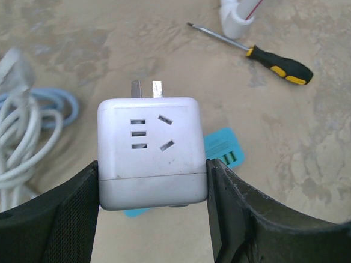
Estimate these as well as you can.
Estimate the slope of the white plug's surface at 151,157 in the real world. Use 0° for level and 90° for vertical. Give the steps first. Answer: Normal (right, down, forward): (0.17, -0.23, -0.96)
Up: (0.19, -0.20, -0.96)
Result: 2 degrees
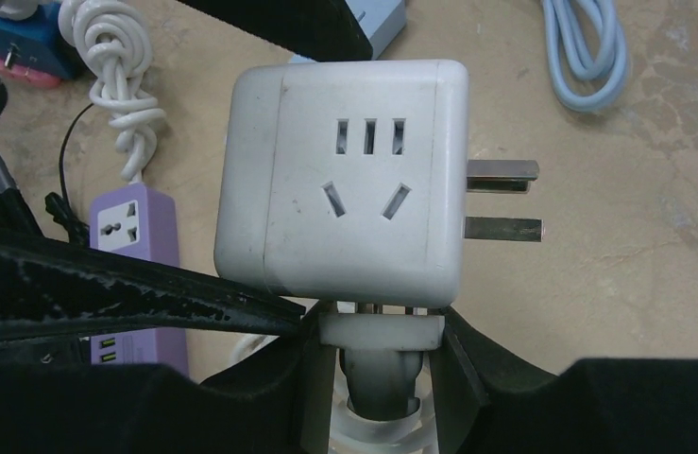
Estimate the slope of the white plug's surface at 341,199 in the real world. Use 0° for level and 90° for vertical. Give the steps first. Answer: Normal (right, down, forward): (-0.27, -0.06, -0.96)
Up: (-0.28, -0.28, -0.92)
Result: 13 degrees
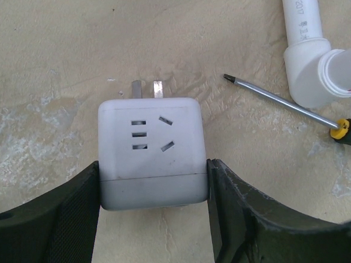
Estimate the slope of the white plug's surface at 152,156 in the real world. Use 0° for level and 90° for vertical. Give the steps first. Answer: Normal (right, down, forward): (0.15, -0.11, -0.98)
Up: (0.11, -0.10, -0.99)
Result: 2 degrees
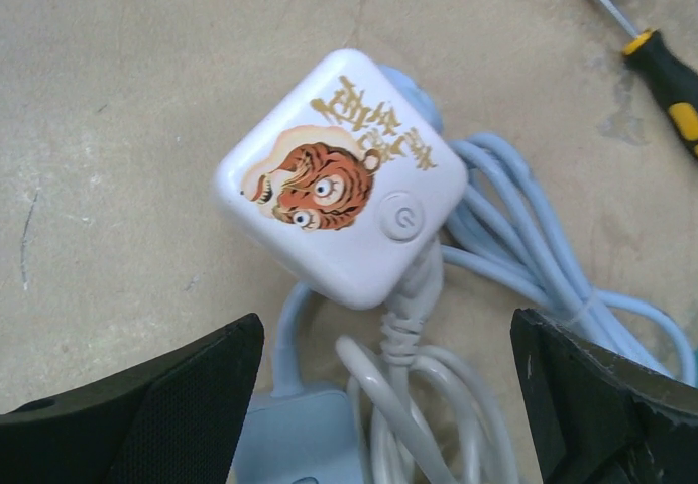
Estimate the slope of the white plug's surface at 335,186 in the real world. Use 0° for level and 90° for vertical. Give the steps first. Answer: Normal (right, down, forward): (0.30, 0.00, -0.95)
Up: (0.13, -0.07, -0.99)
Result: 11 degrees
